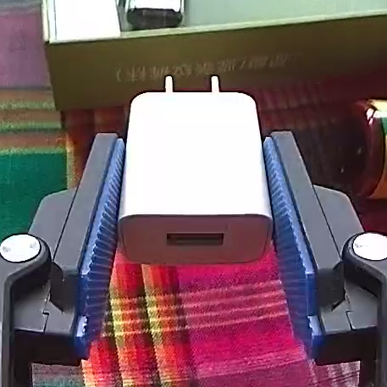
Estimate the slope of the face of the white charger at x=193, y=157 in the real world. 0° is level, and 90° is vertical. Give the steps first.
Normal (right, down, forward): (0.02, -0.54, -0.84)
Up: (0.09, -0.42, -0.90)
Result: 9 degrees
